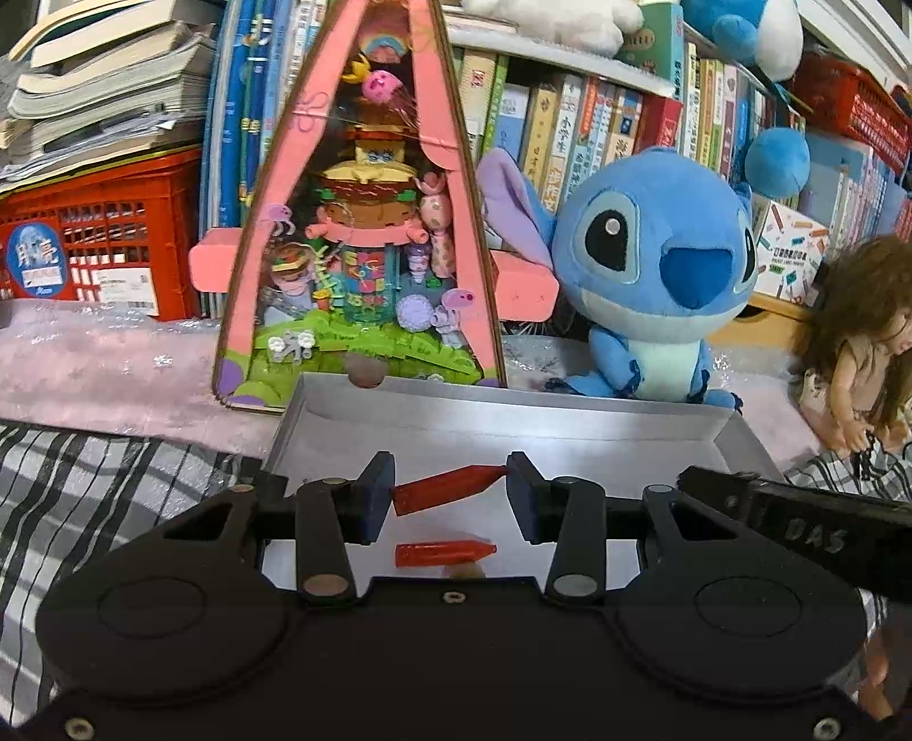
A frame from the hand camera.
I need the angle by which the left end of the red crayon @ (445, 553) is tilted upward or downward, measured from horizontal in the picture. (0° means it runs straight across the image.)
5° downward
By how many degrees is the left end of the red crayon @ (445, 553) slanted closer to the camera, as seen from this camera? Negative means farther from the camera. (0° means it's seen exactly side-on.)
10
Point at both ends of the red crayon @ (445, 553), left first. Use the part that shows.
(394, 556) and (496, 548)
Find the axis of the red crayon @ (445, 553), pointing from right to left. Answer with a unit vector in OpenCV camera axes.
[-0.98, 0.00, -0.21]
